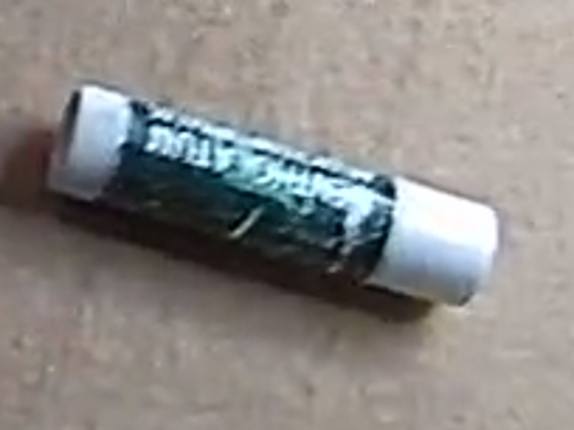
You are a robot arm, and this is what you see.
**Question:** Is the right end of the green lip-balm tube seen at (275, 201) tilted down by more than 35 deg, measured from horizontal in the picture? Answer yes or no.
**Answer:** no

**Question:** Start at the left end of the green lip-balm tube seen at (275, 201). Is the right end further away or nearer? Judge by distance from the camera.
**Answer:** further away

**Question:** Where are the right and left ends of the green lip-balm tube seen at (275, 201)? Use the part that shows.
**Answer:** (492, 267) and (55, 134)

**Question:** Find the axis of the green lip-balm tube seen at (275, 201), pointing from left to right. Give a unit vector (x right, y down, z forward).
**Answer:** x=0.91, y=0.28, z=0.30

